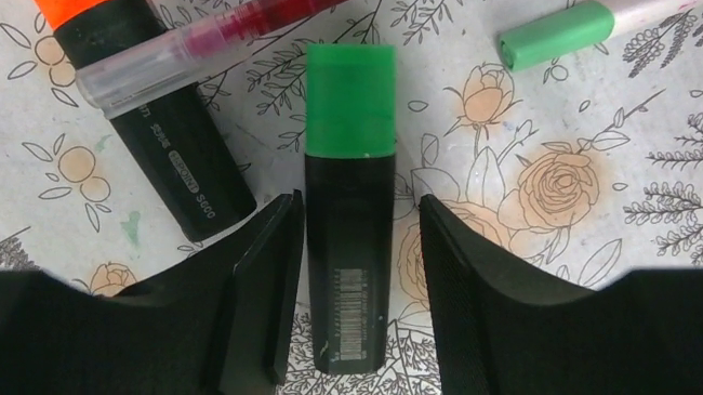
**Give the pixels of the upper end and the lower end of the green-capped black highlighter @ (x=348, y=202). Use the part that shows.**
(x=350, y=45) and (x=346, y=373)

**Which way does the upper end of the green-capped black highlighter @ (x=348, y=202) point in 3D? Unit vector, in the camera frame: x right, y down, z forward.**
[0.01, -0.92, -0.39]

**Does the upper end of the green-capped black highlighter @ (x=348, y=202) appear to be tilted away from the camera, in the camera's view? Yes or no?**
No.

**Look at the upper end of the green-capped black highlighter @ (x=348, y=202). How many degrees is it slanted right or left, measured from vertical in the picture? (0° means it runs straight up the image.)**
Right by 1 deg.

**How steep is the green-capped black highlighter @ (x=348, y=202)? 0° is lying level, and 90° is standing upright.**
6 deg.

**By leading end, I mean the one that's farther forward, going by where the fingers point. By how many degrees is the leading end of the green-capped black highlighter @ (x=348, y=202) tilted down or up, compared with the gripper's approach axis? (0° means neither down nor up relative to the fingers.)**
Up by 56 deg.

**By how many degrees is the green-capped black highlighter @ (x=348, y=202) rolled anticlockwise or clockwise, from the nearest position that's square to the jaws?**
Clockwise by 1 deg.

